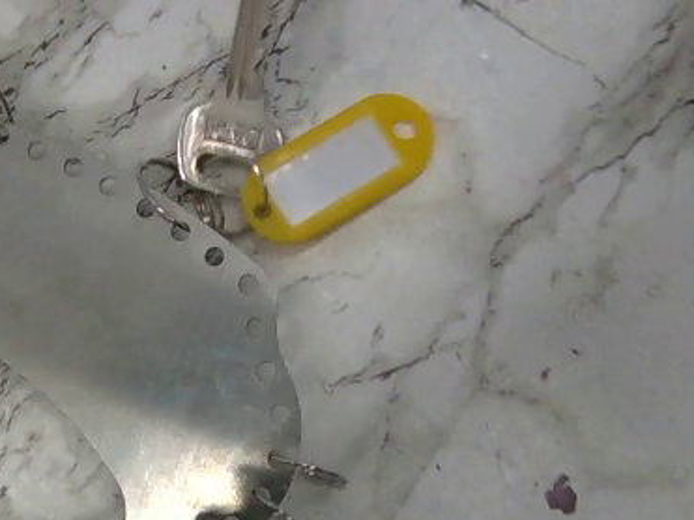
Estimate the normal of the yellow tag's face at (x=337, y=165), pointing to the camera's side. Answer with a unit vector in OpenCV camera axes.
x=0.13, y=-0.21, z=-0.97

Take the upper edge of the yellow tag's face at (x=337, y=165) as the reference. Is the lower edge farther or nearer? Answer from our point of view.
nearer

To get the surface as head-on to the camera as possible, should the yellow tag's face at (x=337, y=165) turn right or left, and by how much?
turn it left by 7 deg

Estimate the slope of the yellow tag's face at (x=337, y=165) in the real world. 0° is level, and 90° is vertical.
2 deg

